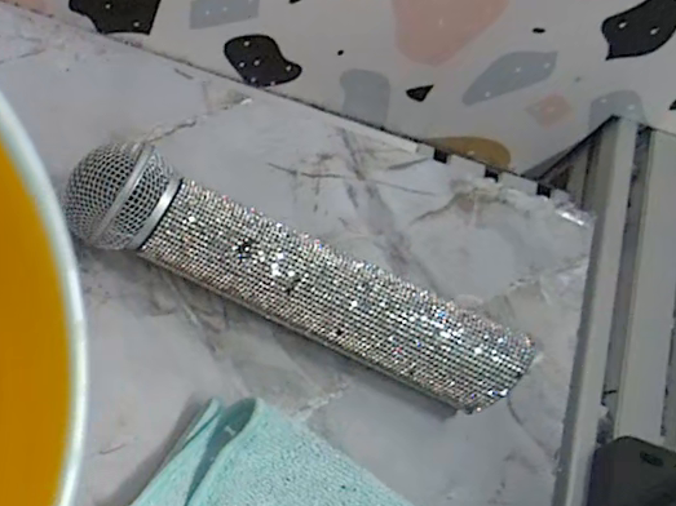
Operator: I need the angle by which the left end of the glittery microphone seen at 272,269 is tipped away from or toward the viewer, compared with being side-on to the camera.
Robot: 17 degrees toward.
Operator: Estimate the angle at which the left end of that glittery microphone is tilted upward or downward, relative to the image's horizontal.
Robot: 25 degrees up.
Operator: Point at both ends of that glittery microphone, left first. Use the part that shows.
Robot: 70,173 and 514,385
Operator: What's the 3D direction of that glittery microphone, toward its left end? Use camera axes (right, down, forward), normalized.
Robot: (-0.81, -0.50, -0.31)
